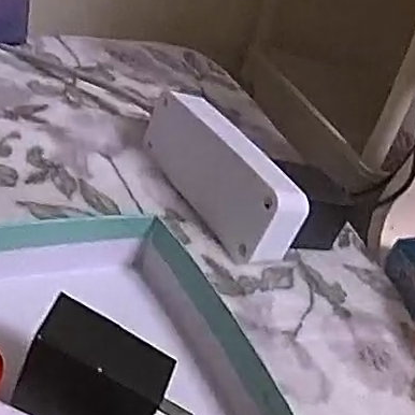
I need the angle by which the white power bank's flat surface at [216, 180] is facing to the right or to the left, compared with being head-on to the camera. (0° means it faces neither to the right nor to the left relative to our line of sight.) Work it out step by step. Normal (right, down, forward): [-0.71, -0.04, -0.70]
Result: left by 44 degrees
